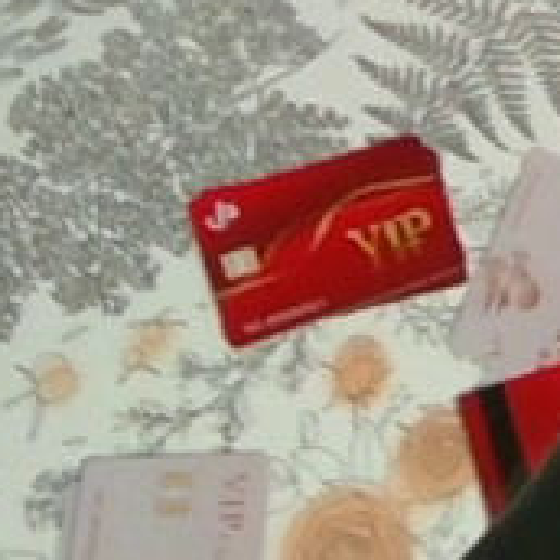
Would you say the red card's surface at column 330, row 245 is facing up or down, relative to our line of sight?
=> up
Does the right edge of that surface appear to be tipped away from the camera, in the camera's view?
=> yes
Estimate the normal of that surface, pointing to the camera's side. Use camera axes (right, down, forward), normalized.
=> [0.17, -0.33, -0.93]
